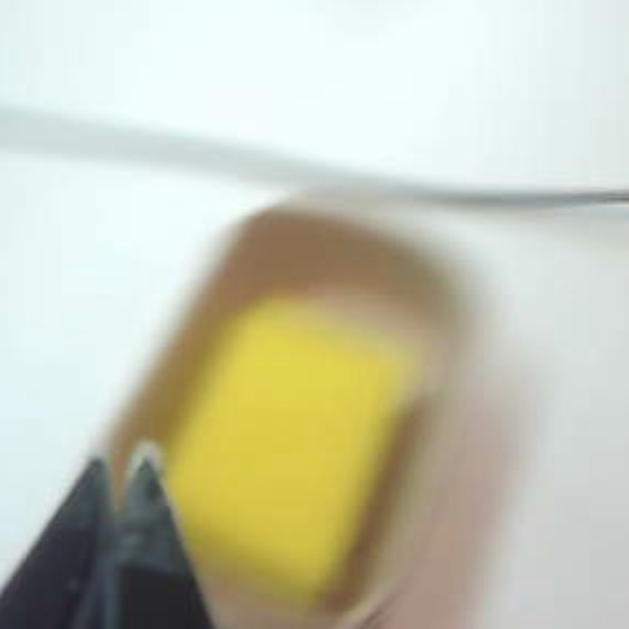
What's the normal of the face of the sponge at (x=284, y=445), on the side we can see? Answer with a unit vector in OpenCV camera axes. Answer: [0.05, -0.59, -0.81]
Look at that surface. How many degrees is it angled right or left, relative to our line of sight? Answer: Right by 2 degrees
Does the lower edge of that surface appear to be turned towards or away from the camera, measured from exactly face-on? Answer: Towards the camera
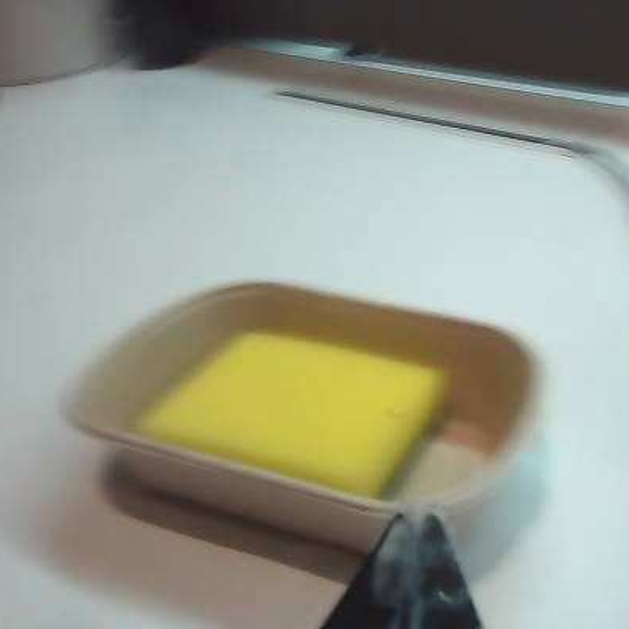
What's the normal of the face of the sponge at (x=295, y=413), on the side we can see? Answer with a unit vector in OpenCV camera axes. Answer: [-0.10, -0.84, -0.54]
